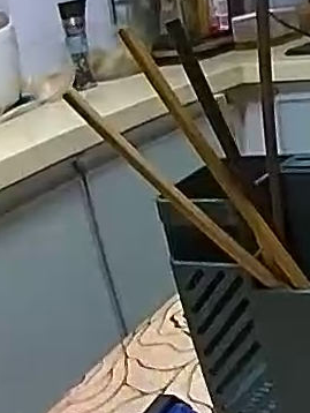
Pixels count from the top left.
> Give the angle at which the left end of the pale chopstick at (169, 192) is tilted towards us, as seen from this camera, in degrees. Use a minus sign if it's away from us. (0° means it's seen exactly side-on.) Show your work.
Ends: left (65, 91); right (278, 290)
Axis, right to left (right, down, forward): (-0.75, -0.66, -0.12)
Result: 7
